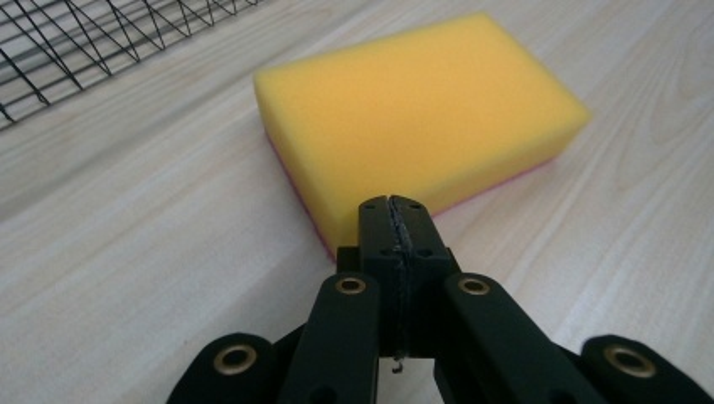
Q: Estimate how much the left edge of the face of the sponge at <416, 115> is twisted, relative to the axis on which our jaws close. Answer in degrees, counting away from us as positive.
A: -4
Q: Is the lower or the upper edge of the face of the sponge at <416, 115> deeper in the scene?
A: The upper edge.
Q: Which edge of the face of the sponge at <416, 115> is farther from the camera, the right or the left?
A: The right edge.
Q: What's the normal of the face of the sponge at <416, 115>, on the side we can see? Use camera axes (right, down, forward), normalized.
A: x=0.07, y=-0.45, z=-0.89
